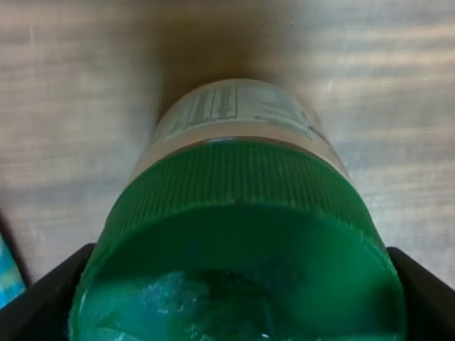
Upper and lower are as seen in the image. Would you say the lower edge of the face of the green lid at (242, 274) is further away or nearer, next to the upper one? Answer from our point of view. Further away.
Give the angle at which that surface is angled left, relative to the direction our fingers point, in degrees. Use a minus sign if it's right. -3
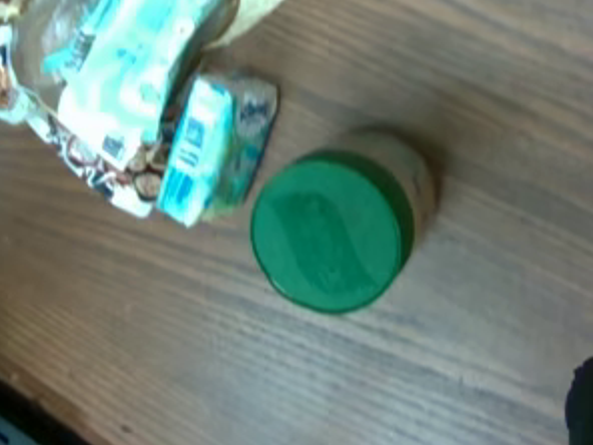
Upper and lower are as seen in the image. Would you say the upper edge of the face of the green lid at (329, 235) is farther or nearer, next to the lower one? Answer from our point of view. Nearer.
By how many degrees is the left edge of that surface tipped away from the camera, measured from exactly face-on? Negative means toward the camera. 17
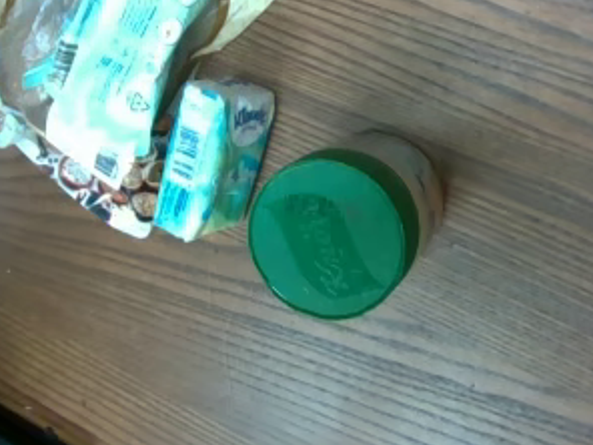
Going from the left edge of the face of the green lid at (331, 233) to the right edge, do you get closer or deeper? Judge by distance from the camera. Closer.
